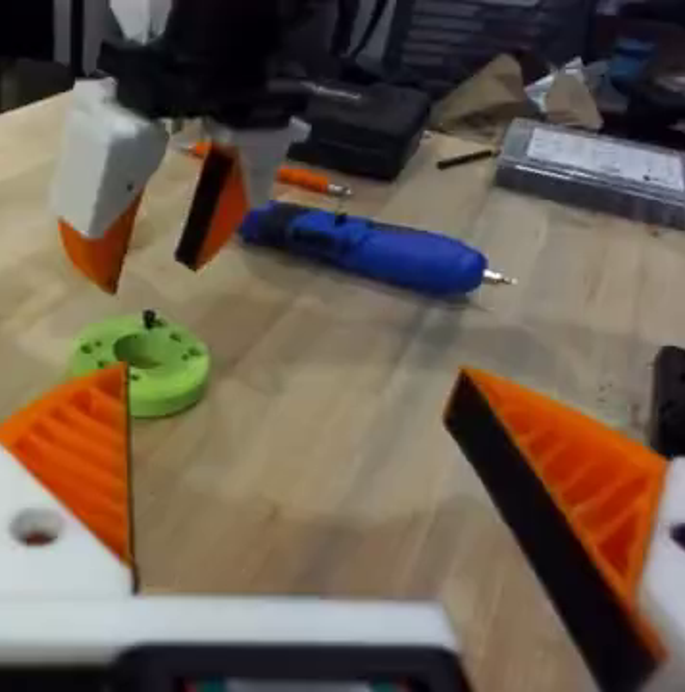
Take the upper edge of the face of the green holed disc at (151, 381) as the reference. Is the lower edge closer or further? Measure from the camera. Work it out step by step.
Normal (right, down, forward): (0.24, -0.80, -0.55)
Result: Closer.
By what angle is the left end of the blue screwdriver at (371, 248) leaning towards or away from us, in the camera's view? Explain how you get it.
Ends: left (243, 215); right (512, 286)
Axis, right to left (right, down, forward): (-0.94, -0.32, 0.12)
Result: Away by 7 degrees.
